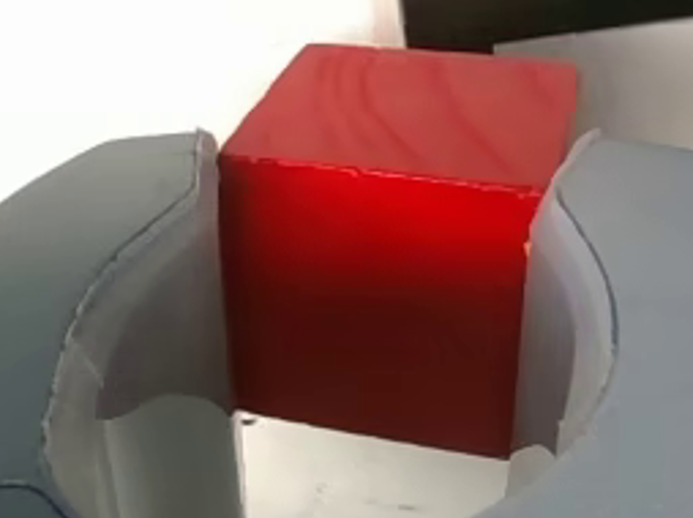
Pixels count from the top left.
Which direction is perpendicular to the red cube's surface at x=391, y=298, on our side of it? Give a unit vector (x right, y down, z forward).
[-0.23, 0.40, -0.89]

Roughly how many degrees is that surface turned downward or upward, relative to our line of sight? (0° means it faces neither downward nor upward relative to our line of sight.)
26° down.

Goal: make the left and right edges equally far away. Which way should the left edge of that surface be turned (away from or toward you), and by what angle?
Turn it 13° toward me.

